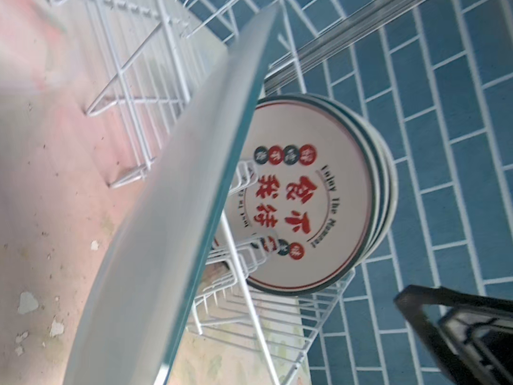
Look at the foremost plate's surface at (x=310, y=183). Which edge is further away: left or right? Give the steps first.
Normal (right, down, forward): x=-0.64, y=0.14, z=-0.75
Result: left
